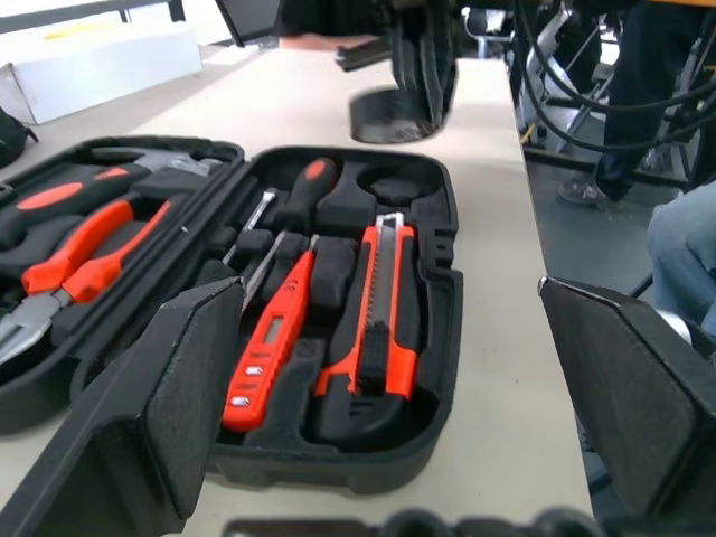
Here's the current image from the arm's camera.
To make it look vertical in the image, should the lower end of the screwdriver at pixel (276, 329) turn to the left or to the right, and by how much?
turn it 24° right
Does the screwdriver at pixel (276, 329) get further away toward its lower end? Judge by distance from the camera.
nope
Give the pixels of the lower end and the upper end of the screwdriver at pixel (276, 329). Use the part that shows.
(232, 431) and (318, 235)
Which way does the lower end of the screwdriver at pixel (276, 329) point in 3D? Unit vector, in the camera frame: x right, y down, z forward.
(-0.17, 0.59, -0.79)
